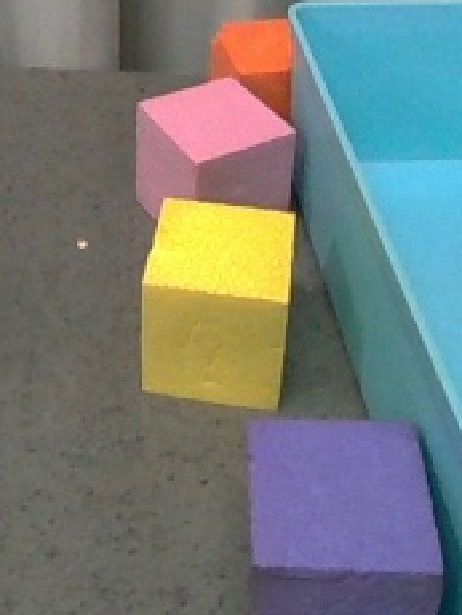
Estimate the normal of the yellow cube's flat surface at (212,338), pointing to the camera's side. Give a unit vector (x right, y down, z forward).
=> x=-0.13, y=0.66, z=-0.74
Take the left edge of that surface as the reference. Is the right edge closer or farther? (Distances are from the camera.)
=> closer
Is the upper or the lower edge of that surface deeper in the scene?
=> lower
